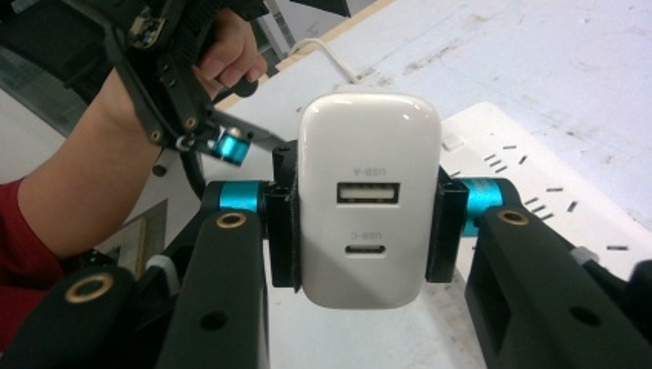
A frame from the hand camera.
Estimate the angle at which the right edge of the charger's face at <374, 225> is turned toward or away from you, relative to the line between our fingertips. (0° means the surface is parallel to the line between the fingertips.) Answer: 2 degrees toward me.
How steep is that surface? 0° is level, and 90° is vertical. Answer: 62 degrees.
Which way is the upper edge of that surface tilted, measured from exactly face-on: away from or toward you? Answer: Toward me.
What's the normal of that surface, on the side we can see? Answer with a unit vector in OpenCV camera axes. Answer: [-0.02, 0.29, -0.96]
